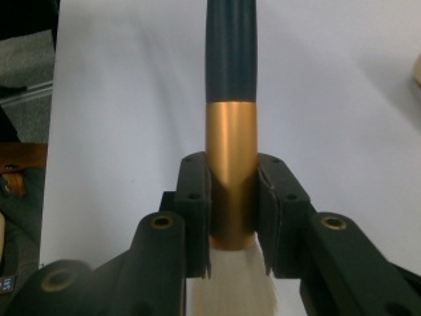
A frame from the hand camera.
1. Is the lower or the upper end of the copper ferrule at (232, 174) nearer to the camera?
upper
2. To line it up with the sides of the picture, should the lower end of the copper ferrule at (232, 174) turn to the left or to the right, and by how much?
turn it left by 2 deg
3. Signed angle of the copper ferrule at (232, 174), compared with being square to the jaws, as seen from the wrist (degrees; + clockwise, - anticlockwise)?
-3
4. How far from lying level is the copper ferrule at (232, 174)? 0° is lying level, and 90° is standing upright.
42 deg
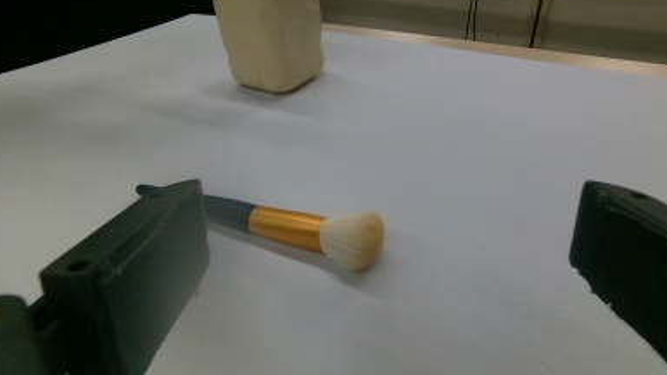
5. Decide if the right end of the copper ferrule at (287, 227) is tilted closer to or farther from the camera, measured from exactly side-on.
closer
